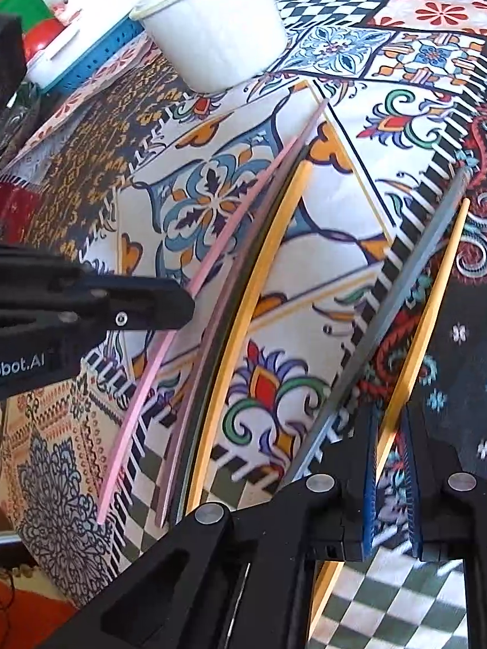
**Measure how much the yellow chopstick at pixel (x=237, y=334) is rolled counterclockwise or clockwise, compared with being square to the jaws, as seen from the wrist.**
clockwise by 18 deg

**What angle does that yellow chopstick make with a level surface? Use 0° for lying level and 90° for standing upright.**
1 deg

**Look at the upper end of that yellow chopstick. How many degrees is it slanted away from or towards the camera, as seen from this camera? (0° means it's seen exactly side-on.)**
away from the camera by 3 deg

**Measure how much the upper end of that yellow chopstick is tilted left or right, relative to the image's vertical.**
right by 18 deg

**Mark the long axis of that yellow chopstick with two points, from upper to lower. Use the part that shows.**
(x=309, y=161) and (x=191, y=515)

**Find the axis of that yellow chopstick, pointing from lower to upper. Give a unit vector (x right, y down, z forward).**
(0.33, -0.94, 0.08)

